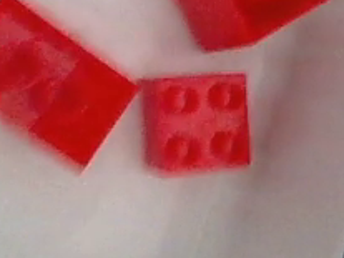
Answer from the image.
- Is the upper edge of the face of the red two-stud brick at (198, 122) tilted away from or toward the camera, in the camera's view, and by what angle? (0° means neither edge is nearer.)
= toward by 5 degrees
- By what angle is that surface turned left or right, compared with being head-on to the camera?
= right by 20 degrees
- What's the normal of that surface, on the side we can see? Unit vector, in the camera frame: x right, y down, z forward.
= [0.31, 0.09, -0.95]
